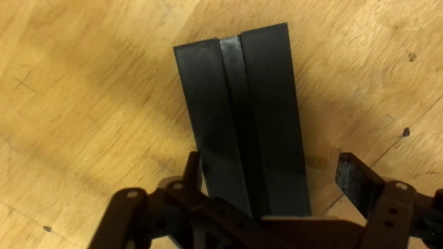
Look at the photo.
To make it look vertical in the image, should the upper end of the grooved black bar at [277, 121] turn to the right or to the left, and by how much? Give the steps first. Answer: Ends: upper [263, 27]; lower [290, 216]
Result: Turn it to the right by 8 degrees
